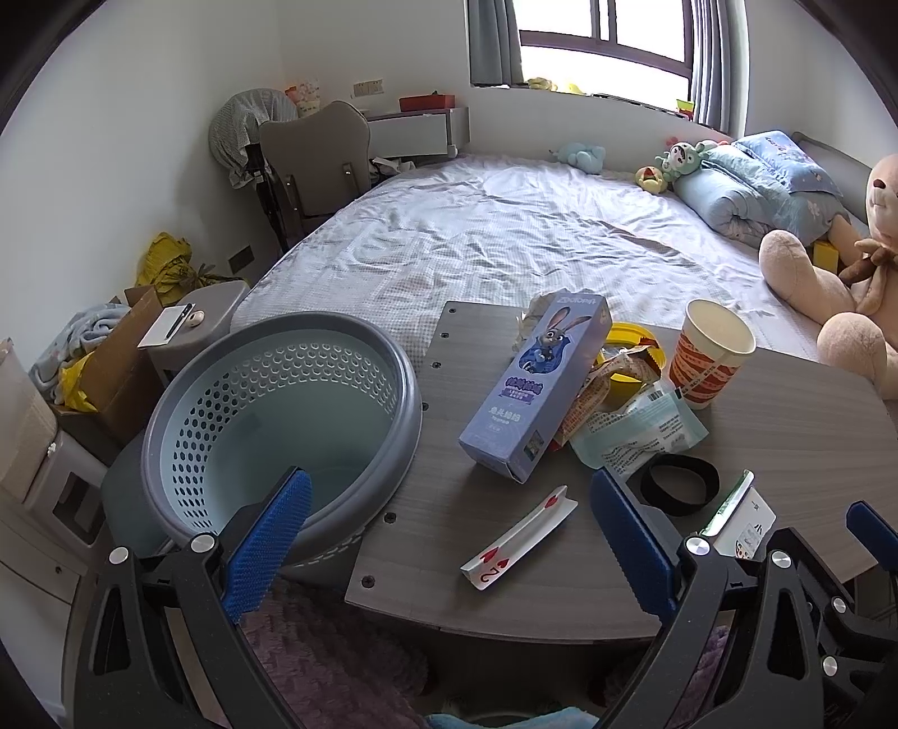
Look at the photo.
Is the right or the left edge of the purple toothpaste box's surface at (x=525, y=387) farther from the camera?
left
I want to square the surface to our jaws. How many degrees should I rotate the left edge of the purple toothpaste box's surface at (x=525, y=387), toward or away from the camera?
turn it toward the camera by 30°
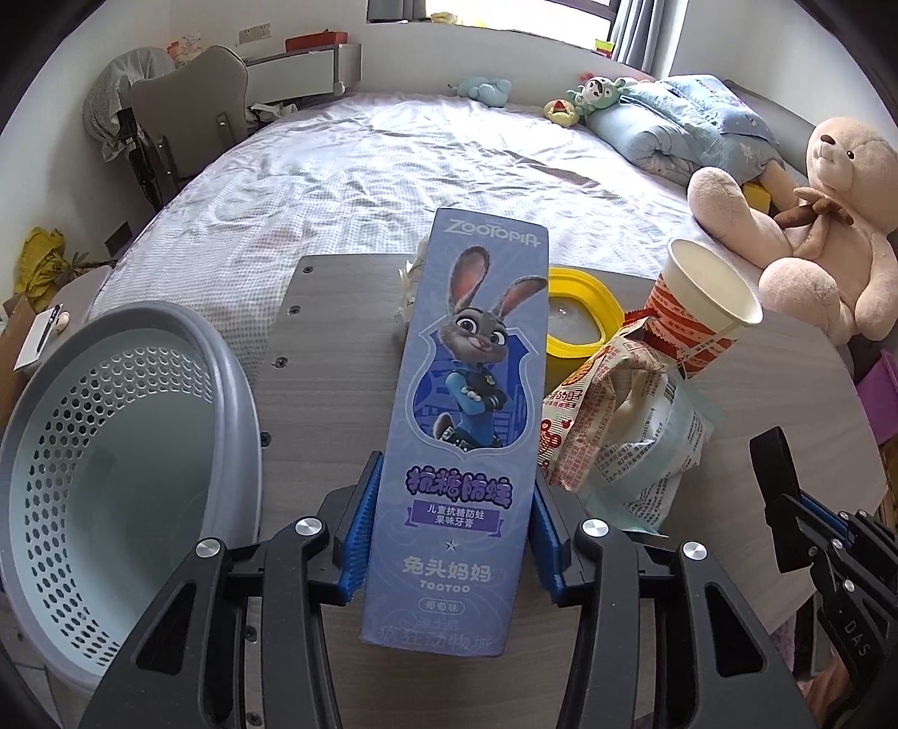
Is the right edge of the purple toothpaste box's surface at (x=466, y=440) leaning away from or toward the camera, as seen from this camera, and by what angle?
away by 6°
